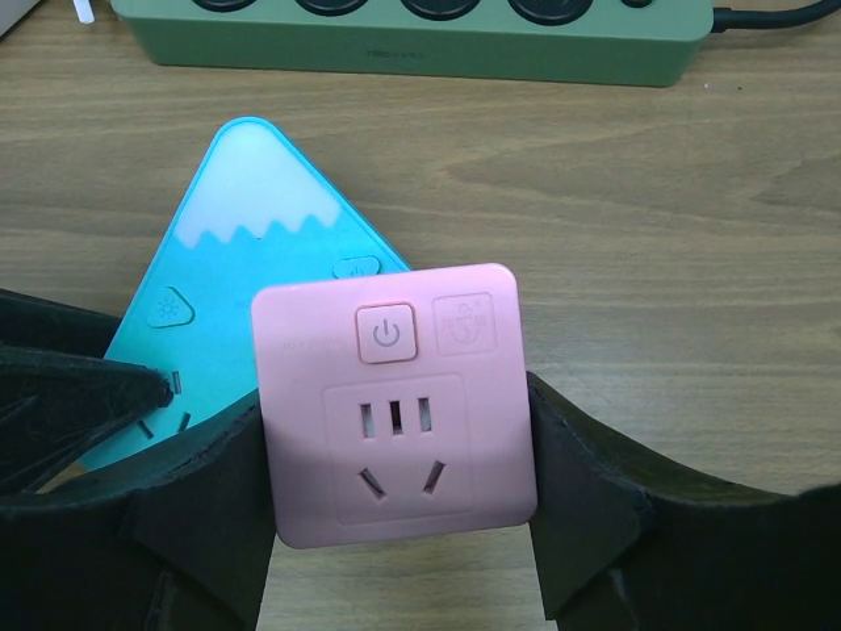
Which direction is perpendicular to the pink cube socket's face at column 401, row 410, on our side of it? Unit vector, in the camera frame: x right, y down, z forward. [-0.03, 0.01, -1.00]
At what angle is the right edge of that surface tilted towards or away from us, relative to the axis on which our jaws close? Towards us by 1 degree
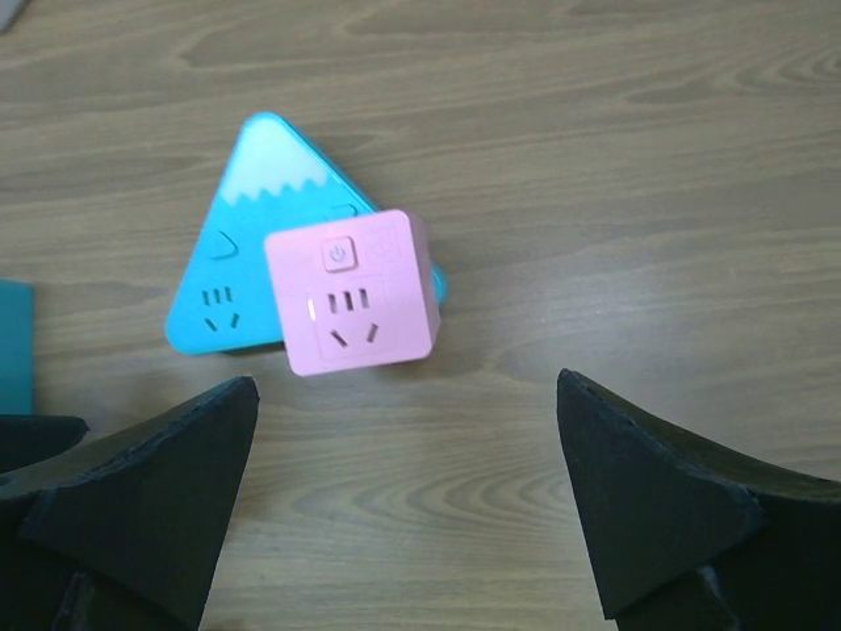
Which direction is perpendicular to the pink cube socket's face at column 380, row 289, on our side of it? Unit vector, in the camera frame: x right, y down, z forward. [-0.08, 0.14, -0.99]
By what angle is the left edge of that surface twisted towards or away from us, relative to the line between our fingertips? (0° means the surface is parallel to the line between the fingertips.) Away from us by 4 degrees
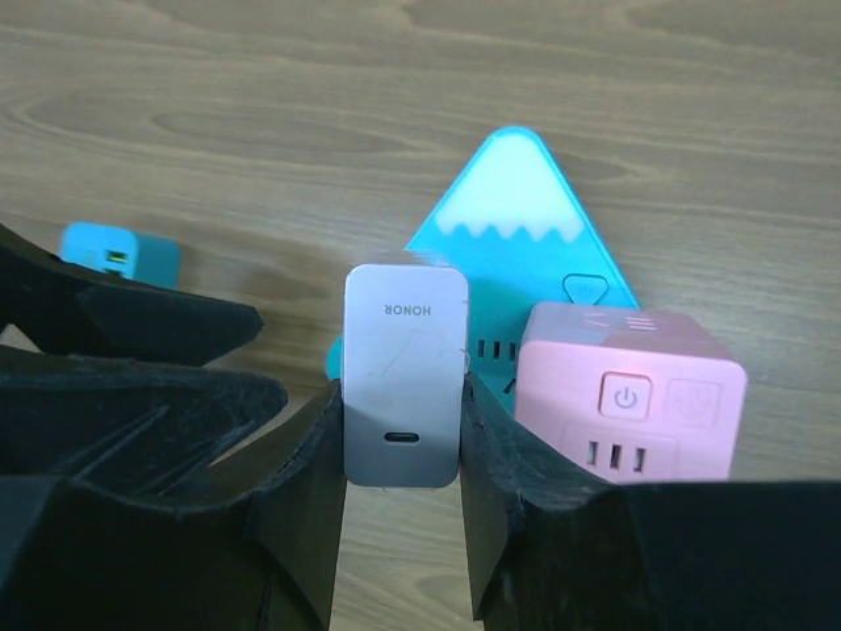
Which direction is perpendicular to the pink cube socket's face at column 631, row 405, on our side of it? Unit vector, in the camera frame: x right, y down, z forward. [-0.26, 0.21, -0.94]
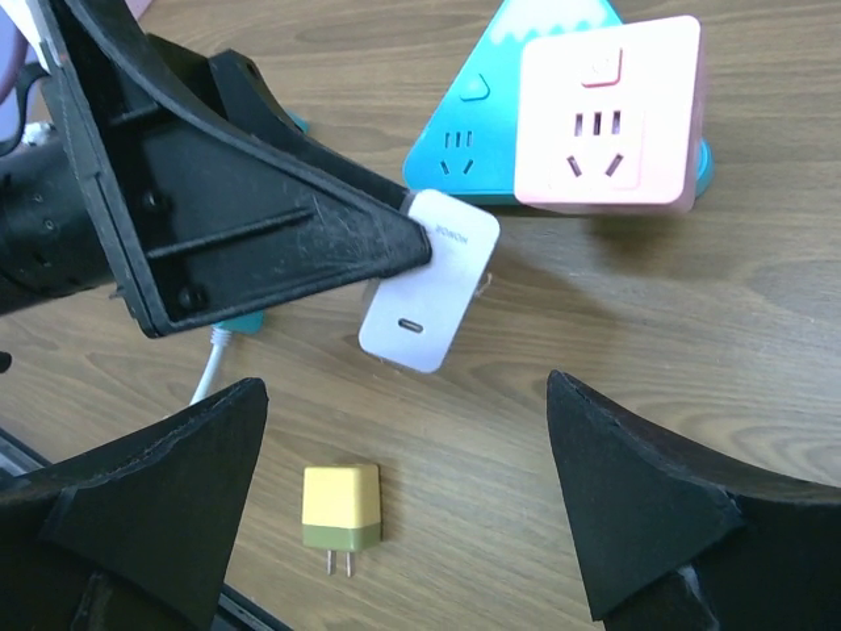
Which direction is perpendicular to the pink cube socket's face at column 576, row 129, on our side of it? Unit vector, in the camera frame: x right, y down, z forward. [-0.50, 0.12, -0.86]
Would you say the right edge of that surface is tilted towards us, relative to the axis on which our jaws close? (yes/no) Yes
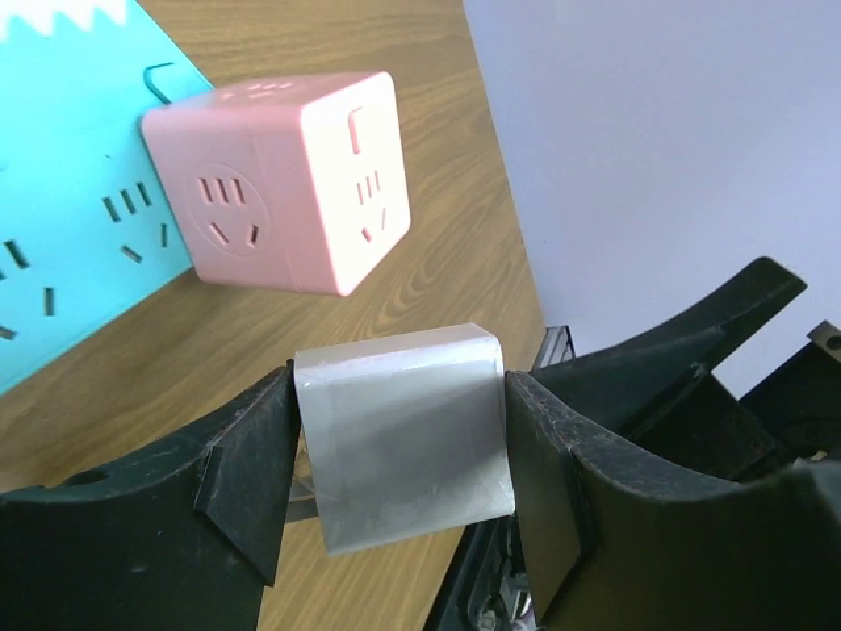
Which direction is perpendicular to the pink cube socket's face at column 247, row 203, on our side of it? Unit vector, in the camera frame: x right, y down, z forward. [-0.36, 0.53, -0.77]
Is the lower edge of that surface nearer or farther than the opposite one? Farther
